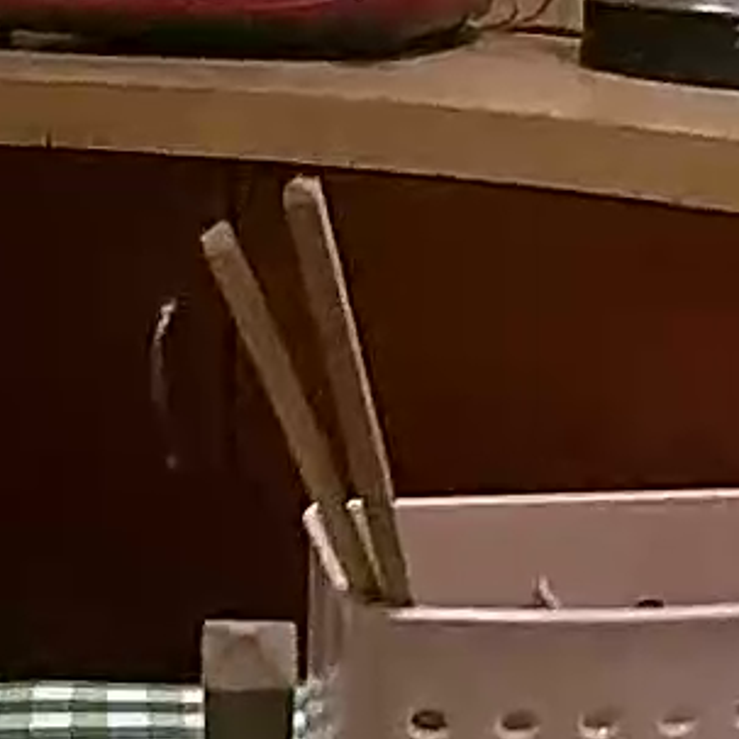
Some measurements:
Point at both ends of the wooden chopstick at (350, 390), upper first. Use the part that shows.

(299, 176) and (399, 605)

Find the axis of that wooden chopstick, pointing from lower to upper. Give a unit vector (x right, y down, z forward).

(-0.16, -0.75, -0.64)

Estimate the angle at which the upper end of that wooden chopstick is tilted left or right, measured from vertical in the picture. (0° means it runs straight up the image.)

left by 13°

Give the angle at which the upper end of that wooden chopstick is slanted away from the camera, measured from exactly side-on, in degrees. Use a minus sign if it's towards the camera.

-42

